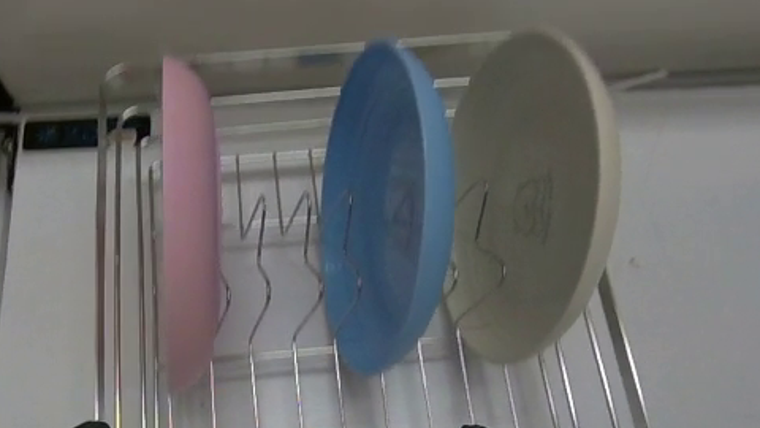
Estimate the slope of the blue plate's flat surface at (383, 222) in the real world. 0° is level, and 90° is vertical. 77°
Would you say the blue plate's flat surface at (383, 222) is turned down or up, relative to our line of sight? Up
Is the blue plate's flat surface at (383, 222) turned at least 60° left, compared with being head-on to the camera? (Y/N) Y
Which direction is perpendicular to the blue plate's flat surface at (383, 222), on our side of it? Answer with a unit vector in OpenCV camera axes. (-0.94, -0.08, -0.34)
